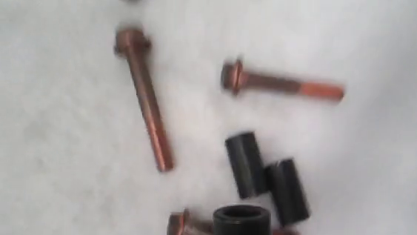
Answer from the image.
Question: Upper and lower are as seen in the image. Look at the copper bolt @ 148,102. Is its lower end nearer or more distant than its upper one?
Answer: nearer

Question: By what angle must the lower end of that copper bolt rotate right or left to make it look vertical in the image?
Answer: turn it 16° left

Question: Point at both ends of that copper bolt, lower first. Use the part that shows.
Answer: 167,171 and 126,27

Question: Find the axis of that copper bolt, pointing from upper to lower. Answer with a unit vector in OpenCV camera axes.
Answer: [0.26, 0.96, -0.08]

